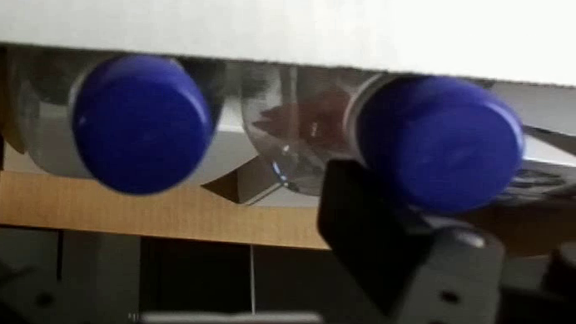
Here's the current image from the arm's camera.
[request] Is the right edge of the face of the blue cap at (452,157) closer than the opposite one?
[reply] no
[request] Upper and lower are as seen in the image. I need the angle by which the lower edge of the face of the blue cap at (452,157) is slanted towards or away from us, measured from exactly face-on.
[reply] 16° away from us
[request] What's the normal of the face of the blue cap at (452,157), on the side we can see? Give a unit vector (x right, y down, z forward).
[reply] (0.14, 0.26, -0.95)
